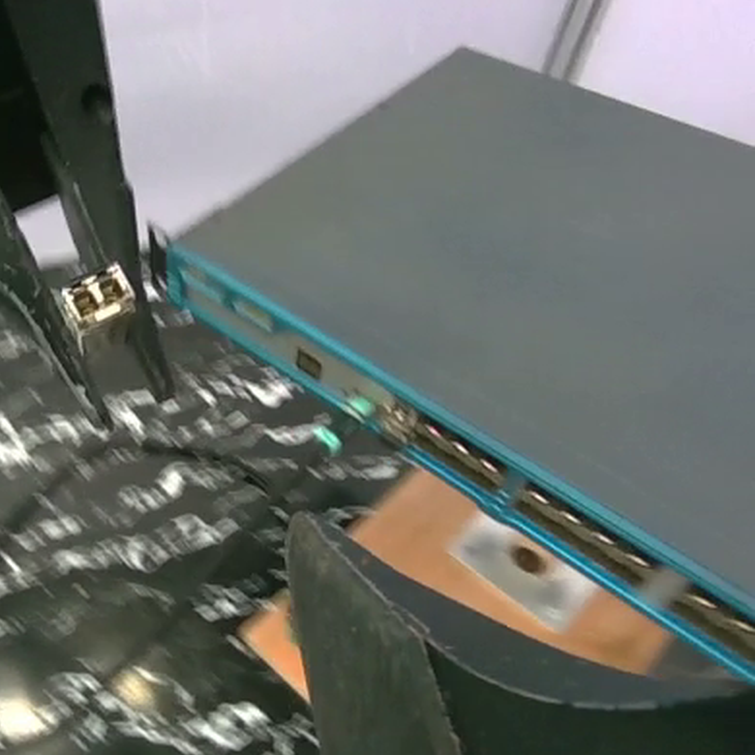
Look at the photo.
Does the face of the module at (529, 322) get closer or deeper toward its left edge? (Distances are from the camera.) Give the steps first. Normal (right, down, forward): x=0.16, y=-0.66, z=-0.74
Result: closer
